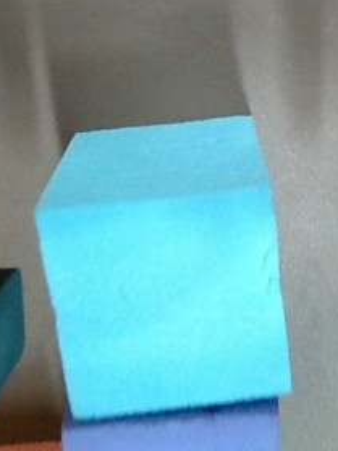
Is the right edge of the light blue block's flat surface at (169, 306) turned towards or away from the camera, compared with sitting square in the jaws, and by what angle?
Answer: 7 deg away
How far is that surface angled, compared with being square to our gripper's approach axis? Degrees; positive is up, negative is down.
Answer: -7
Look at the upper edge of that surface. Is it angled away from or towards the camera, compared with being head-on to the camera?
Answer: towards
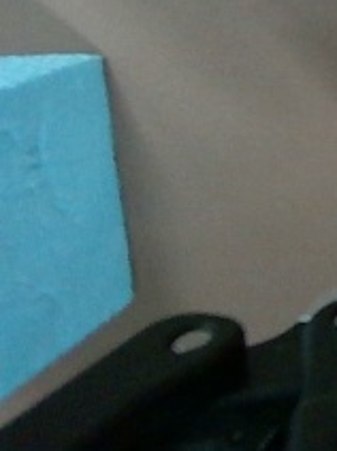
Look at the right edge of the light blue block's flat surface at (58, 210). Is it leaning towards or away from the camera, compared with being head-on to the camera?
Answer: away
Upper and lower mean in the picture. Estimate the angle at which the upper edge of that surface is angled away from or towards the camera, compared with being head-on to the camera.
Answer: 7 deg towards
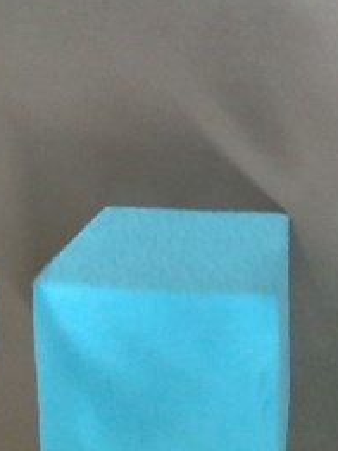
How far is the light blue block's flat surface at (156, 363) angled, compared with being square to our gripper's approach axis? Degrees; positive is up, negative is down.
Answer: 3
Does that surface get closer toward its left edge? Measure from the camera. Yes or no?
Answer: no
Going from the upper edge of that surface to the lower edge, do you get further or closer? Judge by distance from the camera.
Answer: further
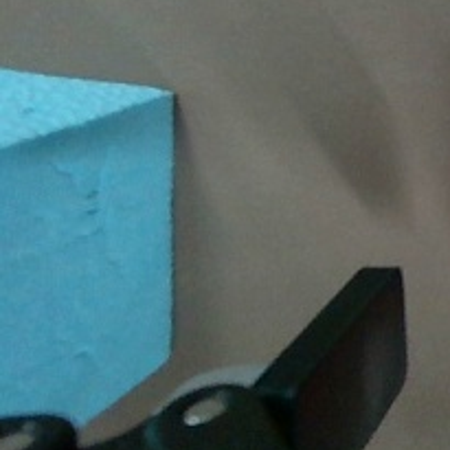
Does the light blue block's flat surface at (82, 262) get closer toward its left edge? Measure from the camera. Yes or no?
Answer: yes
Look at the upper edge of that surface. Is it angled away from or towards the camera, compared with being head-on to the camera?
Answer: towards
